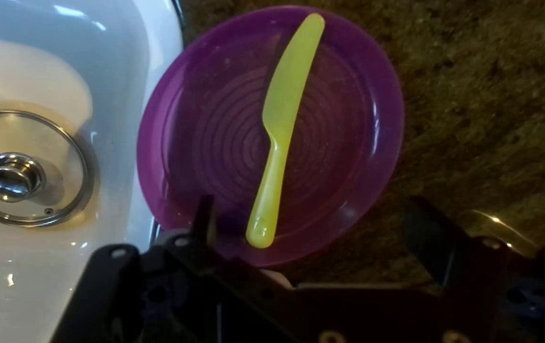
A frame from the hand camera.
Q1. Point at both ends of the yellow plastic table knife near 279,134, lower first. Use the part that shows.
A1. 258,248 and 302,10

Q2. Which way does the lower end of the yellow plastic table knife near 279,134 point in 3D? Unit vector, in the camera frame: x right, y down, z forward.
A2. x=-0.17, y=0.92, z=0.36

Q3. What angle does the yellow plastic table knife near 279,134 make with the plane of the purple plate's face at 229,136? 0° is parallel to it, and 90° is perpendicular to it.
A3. 1°

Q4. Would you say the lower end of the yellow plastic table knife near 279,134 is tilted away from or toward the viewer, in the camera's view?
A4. away from the viewer

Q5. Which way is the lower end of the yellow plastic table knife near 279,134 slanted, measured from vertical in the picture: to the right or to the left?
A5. to the left

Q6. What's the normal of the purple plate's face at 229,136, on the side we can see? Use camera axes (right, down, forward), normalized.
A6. x=0.32, y=0.41, z=-0.86

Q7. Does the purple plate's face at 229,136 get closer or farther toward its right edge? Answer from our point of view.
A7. farther

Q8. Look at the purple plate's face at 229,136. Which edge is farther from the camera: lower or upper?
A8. the lower edge

